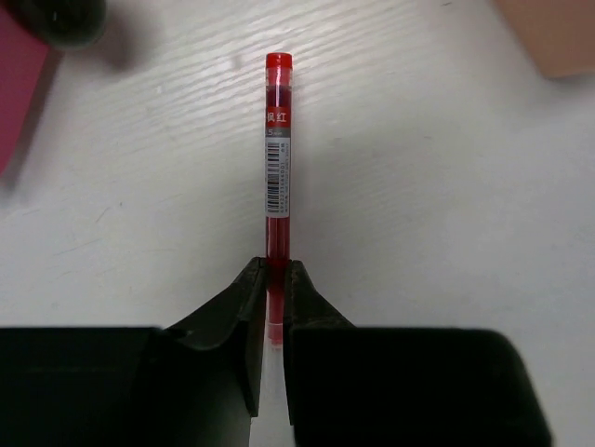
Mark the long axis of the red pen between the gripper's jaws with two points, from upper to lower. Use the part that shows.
(279, 53) and (275, 344)

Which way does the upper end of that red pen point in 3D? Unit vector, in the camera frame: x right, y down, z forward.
[0.03, -0.97, -0.24]

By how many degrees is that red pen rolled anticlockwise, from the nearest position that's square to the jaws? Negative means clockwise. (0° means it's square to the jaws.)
-2

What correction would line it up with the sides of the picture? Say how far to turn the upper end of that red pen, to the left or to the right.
turn it 1 deg left

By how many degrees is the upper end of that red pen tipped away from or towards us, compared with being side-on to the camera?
12 deg towards

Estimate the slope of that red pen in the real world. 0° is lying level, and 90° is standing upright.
1 deg

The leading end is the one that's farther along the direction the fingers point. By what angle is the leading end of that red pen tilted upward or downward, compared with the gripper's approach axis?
54 deg up

